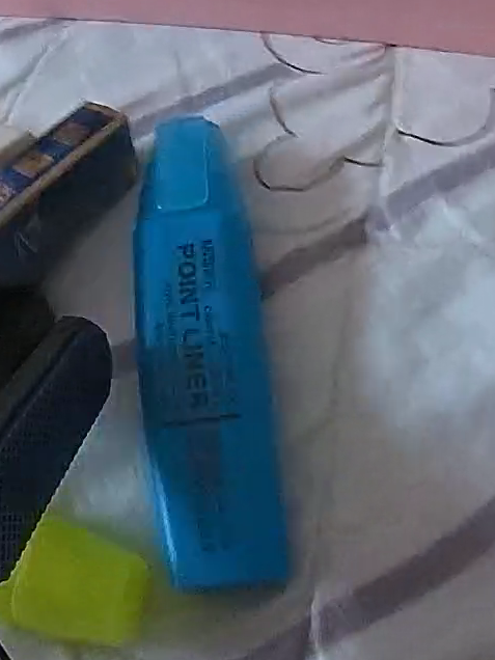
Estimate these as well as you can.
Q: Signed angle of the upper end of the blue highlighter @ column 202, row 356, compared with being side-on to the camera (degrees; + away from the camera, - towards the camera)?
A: 25
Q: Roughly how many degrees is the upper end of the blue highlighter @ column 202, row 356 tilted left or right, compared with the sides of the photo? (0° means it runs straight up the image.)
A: left by 6 degrees
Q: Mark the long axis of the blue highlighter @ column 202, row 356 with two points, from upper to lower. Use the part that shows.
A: column 185, row 118 and column 237, row 589
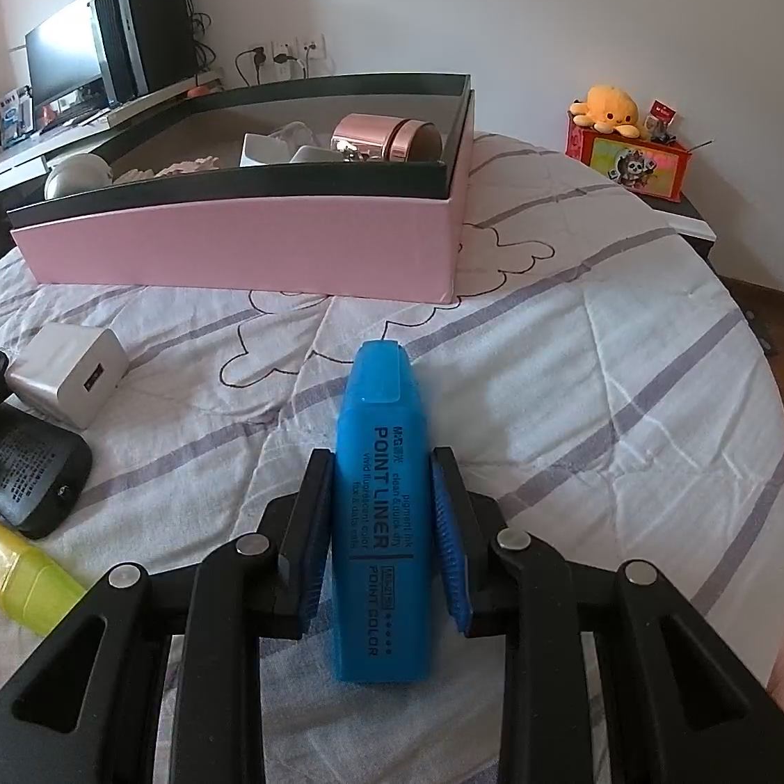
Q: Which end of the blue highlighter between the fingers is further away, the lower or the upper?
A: upper
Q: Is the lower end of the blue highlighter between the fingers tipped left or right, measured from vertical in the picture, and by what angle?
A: left by 1 degree
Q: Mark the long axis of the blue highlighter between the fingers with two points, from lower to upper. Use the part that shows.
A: column 379, row 685 and column 385, row 339
